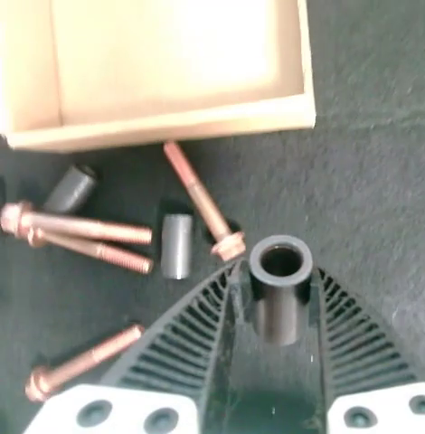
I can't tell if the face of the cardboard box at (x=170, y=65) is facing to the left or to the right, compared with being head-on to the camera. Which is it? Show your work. Normal (right, down, forward): (-0.31, 0.01, -0.95)
Result: left
